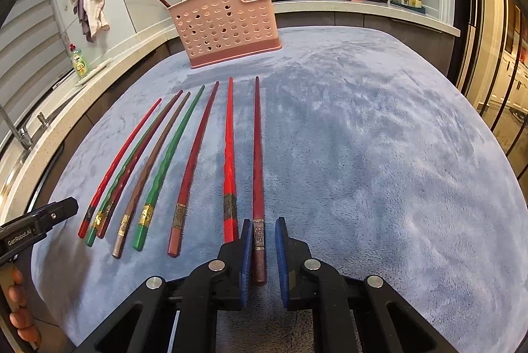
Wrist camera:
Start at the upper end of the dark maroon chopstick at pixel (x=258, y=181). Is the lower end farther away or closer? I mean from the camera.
Closer
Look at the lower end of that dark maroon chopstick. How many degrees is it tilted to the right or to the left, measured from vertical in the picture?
Right by 1 deg
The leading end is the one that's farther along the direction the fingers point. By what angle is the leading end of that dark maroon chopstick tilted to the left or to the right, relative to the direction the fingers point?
Left by 2 deg
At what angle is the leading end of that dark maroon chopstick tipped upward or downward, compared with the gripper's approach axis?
Up by 37 deg
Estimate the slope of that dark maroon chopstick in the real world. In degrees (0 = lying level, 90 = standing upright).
0 deg
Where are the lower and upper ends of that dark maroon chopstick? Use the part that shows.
(x=260, y=285) and (x=257, y=76)
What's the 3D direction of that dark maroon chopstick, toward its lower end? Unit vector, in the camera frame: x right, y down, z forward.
x=0.03, y=0.79, z=-0.62
